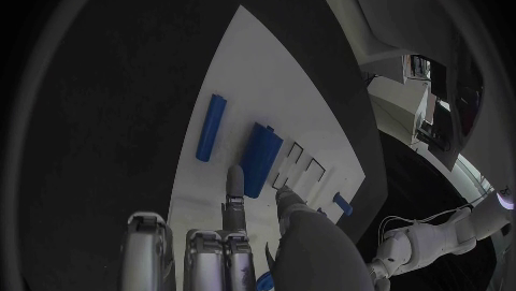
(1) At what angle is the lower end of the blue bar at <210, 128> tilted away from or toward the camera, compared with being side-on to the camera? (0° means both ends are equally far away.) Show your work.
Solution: Ends: lower <201, 160>; upper <220, 96>
Axis, upper to lower (right, down, forward): (-0.44, 0.89, 0.13)
Result: 10 deg away
